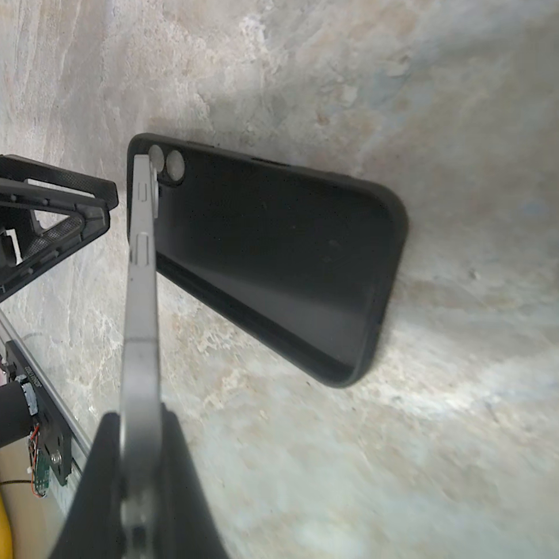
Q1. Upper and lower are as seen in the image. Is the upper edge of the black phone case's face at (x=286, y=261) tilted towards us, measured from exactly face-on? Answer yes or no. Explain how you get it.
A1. Normal (right, down, forward): x=-0.57, y=0.24, z=-0.79
Result: Yes

